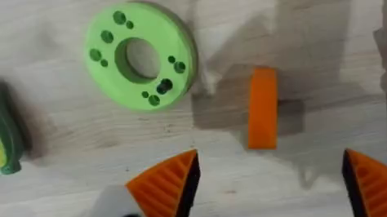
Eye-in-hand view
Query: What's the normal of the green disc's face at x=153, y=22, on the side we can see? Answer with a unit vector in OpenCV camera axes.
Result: [-0.23, 0.30, -0.93]
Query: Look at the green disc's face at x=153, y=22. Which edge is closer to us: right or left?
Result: the right edge
